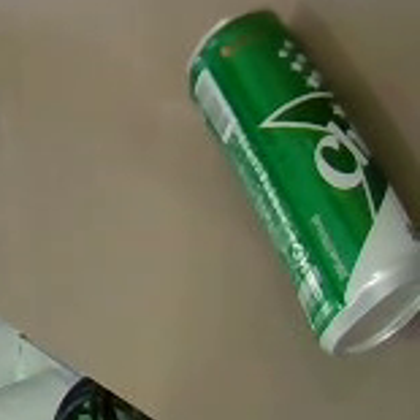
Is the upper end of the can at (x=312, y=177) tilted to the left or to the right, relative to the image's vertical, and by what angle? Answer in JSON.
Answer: {"direction": "left", "degrees": 27}
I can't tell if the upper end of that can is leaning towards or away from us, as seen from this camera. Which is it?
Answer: Away.
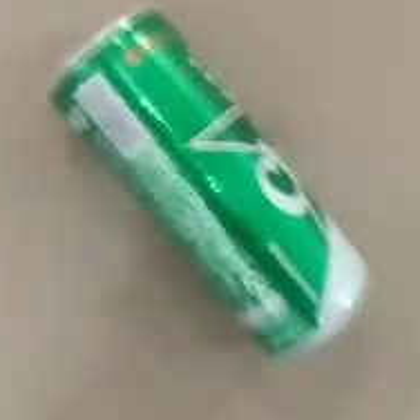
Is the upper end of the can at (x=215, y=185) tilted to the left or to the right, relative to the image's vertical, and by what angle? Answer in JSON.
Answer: {"direction": "left", "degrees": 40}
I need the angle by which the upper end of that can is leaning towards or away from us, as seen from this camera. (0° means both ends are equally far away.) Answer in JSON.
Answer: {"direction": "towards", "degrees": 3}
